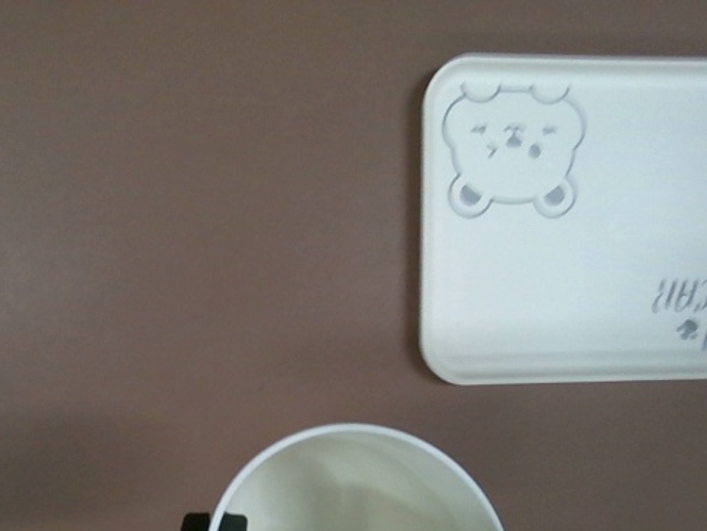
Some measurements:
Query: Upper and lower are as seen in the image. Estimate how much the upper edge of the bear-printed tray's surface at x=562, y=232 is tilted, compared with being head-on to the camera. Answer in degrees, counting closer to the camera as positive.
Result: -7
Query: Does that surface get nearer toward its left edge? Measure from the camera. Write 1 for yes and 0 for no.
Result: 1
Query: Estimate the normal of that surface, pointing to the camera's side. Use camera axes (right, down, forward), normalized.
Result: [0.26, -0.07, -0.96]
